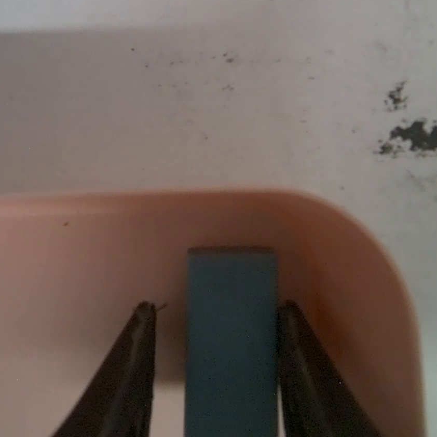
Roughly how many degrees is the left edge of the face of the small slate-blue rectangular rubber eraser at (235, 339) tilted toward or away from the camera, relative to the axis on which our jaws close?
1° away
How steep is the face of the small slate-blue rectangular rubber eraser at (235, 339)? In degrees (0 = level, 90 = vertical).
3°
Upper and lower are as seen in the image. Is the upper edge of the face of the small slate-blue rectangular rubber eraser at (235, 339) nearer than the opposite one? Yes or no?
yes
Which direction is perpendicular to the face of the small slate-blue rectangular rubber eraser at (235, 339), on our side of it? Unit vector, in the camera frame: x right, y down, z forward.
[-0.01, 0.13, -0.99]
